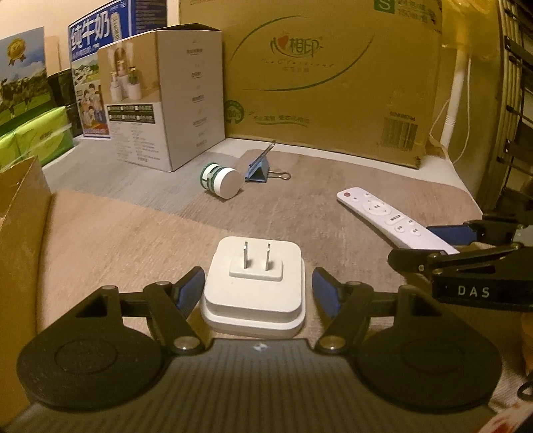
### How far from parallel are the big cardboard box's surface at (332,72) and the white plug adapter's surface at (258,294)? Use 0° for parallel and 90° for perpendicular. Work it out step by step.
Normal (right, down, forward): (-0.30, 0.59, -0.75)
Other normal: (0.03, -0.73, -0.68)
Result: 86°.

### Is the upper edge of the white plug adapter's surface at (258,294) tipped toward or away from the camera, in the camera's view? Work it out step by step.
Normal (right, down, forward): (0.03, -0.73, -0.68)
Result: Away.

